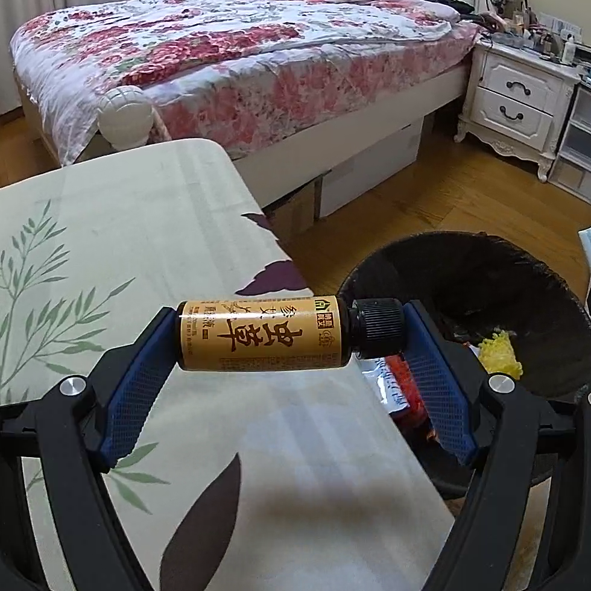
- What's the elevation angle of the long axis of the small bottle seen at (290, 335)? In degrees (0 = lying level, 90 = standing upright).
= 2 degrees
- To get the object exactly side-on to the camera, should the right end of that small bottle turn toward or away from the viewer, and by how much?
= turn it 1 degree toward the viewer
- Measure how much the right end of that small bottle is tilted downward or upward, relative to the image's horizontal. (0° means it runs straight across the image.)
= 3 degrees up
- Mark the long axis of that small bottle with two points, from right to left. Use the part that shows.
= (404, 325) and (174, 337)
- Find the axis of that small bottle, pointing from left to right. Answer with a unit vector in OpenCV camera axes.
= (1.00, -0.06, 0.04)
